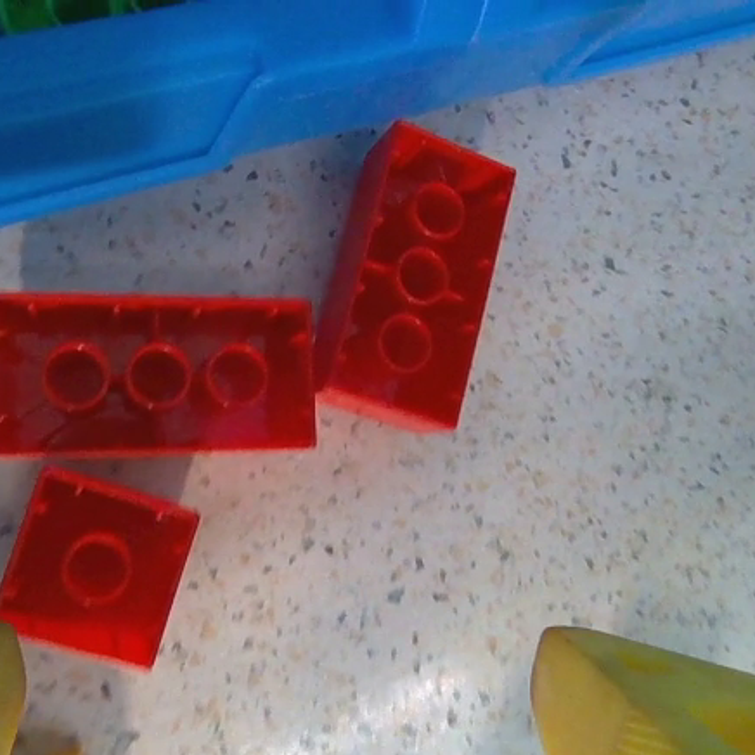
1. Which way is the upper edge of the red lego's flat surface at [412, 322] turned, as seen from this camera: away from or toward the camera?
away from the camera
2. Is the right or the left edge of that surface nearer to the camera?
the left edge
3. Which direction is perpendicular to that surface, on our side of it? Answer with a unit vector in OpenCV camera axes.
[0.37, -0.18, -0.91]
